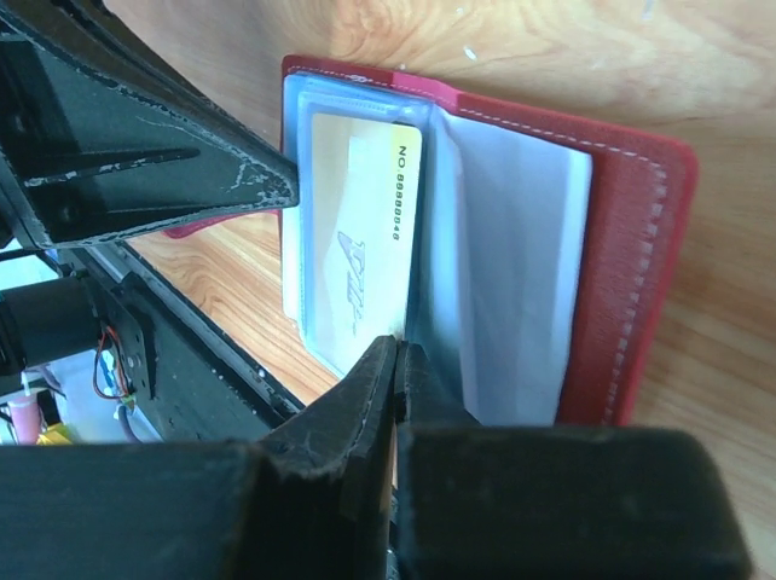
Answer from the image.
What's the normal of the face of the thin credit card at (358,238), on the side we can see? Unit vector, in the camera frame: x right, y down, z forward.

x=-0.78, y=0.19, z=-0.59

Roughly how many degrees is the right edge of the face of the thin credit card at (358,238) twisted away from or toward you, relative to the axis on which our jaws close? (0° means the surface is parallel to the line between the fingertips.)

48 deg toward

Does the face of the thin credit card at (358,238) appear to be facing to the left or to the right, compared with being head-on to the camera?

left

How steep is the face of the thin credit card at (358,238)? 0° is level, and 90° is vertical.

6 deg

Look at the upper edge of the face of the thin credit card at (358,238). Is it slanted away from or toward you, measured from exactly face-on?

toward

